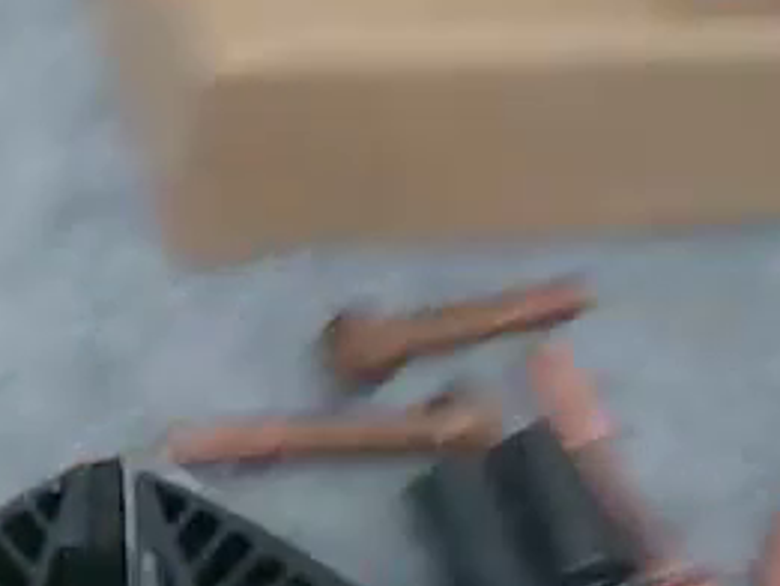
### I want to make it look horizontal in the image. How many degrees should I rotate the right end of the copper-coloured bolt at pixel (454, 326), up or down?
turn it 13 deg down

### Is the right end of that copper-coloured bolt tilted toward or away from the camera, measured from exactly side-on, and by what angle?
40 deg away from the camera

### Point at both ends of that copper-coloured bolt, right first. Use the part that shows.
(590, 294) and (323, 357)

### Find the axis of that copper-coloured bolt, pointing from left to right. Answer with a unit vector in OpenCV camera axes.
(0.78, -0.17, 0.60)

